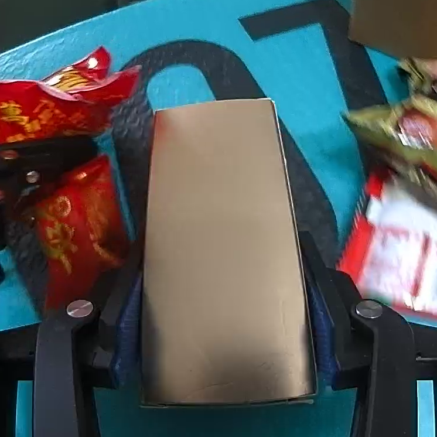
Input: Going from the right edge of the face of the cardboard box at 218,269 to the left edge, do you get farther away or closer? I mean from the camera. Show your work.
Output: Normal (right, down, forward): x=-0.15, y=-0.44, z=-0.89
Result: Farther away
